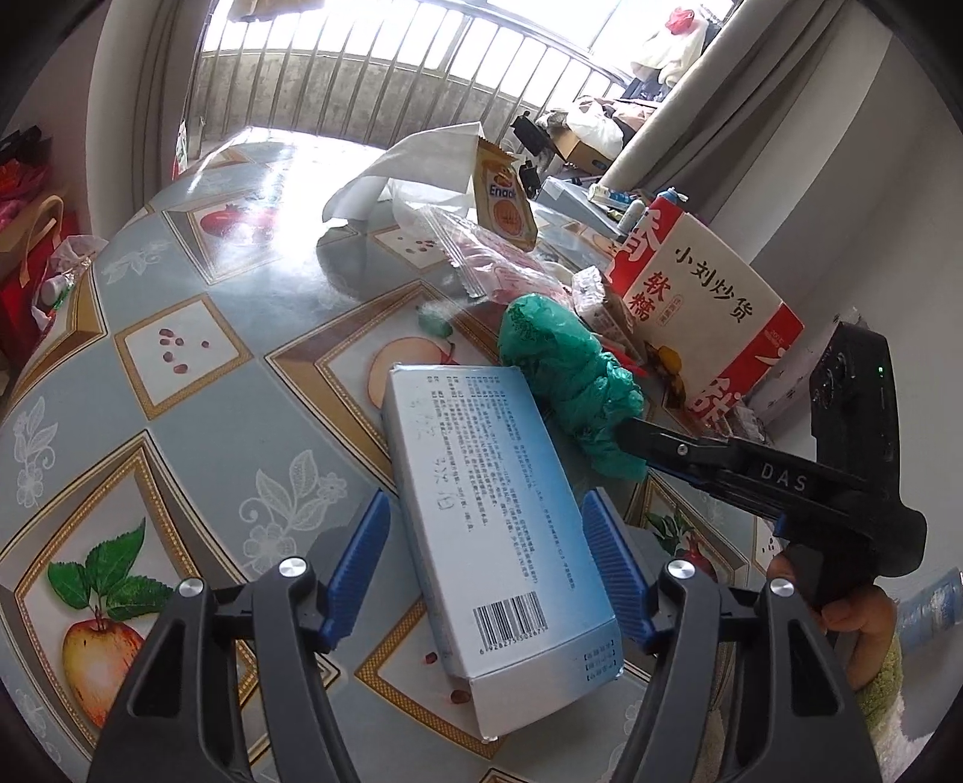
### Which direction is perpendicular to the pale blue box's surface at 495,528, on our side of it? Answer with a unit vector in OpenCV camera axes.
[0.32, -0.61, -0.72]

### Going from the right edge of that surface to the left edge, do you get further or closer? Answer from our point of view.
Closer.

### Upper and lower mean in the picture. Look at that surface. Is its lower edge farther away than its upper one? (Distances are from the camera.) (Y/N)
N

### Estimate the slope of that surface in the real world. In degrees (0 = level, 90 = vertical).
4°.

